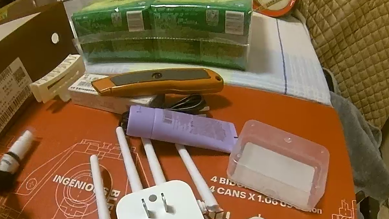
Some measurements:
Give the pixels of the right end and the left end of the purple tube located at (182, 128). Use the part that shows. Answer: (237, 139) and (128, 119)
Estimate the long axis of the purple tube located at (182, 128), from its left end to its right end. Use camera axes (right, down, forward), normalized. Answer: (0.92, 0.19, 0.34)
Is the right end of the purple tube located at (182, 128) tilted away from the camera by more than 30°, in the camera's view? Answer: Nope.
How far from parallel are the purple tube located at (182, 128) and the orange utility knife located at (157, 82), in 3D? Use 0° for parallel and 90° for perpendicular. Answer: 18°.
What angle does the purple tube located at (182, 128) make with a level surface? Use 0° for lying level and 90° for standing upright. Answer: 22°.
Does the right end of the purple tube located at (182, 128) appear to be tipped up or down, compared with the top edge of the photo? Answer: Down.
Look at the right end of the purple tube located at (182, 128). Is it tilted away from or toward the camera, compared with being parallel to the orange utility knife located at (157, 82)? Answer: Away.
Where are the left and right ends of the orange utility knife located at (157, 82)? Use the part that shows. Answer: (92, 89) and (223, 81)
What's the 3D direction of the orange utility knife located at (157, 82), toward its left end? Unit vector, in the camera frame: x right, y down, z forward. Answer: (-0.99, 0.04, -0.14)
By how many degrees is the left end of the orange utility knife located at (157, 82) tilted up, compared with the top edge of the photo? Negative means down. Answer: -3
